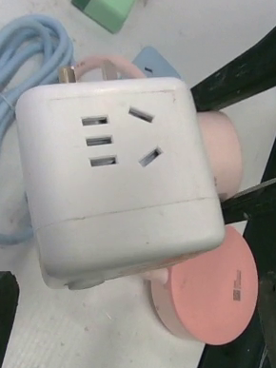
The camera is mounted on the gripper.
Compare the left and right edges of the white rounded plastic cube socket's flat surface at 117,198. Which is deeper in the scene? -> right
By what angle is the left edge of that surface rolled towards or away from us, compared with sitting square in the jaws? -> 16 degrees towards
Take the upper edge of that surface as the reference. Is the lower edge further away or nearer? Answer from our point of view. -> nearer
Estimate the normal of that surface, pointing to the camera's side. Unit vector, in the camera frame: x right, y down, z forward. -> [0.24, -0.30, -0.92]
